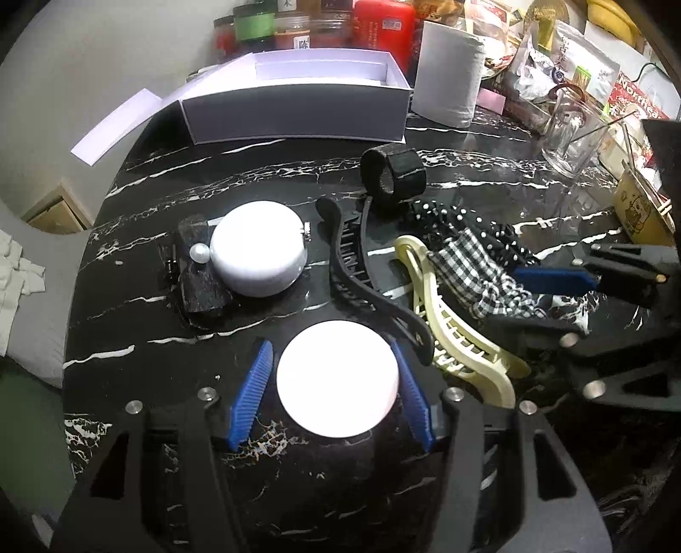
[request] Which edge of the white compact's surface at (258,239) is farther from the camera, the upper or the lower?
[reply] Upper.
